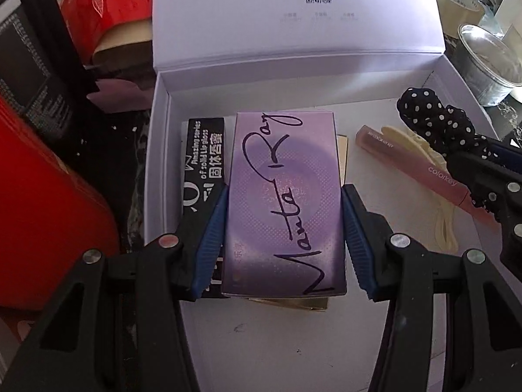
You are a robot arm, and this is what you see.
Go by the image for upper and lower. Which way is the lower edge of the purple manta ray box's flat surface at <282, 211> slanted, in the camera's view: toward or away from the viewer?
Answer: toward
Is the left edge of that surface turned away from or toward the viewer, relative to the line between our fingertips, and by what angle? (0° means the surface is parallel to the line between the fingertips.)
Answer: 0 degrees
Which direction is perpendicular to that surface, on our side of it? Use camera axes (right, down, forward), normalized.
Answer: [-0.05, -0.29, -0.96]
